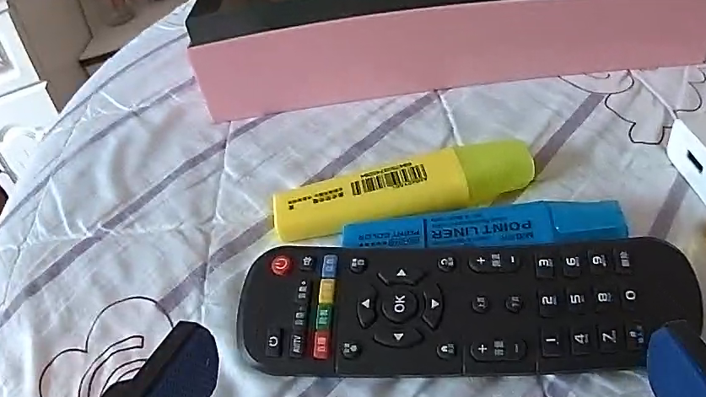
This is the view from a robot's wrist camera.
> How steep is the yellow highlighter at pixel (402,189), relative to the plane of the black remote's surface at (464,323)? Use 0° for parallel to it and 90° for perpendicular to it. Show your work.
Ends: left (272,218); right (532,159)
Axis, right to left (right, down, forward): (-0.97, 0.22, 0.05)
Other normal: (-0.19, -0.57, -0.80)
Result: 1 degree
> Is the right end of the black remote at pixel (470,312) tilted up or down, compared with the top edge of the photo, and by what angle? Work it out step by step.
Ends: right (701,295); left (238,310)
Result: up by 2 degrees
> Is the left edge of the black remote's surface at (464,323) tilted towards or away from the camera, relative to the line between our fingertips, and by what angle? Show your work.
Normal (right, down, forward): (-0.19, -0.57, -0.80)
Line between the fingertips: (0.99, 0.01, -0.13)
Result: away from the camera by 5 degrees
